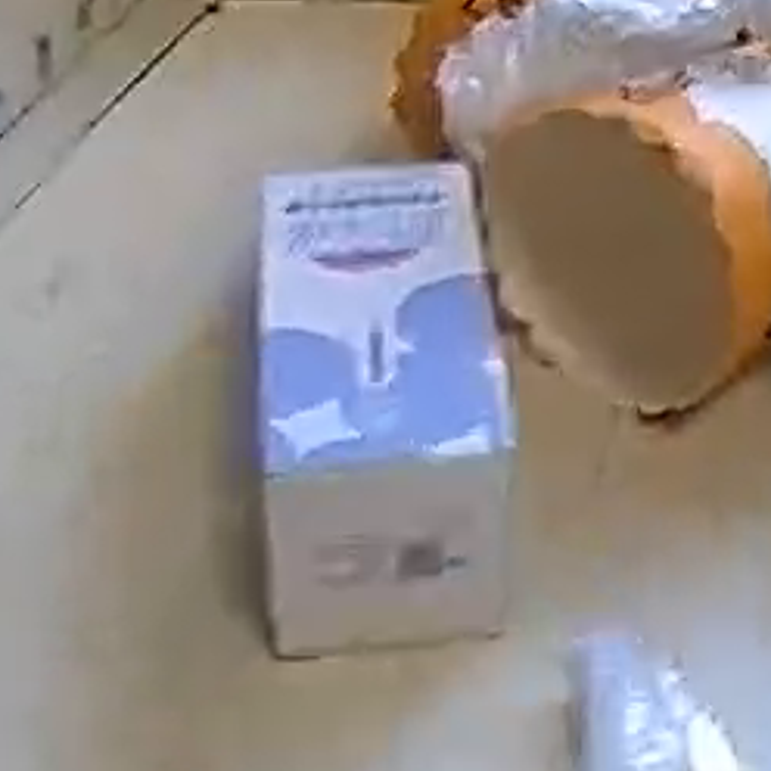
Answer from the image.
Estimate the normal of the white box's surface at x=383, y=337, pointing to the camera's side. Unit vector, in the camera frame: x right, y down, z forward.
[0.00, -0.81, -0.58]

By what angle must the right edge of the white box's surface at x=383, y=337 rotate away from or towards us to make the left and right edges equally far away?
0°

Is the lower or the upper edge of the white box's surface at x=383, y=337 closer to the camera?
lower

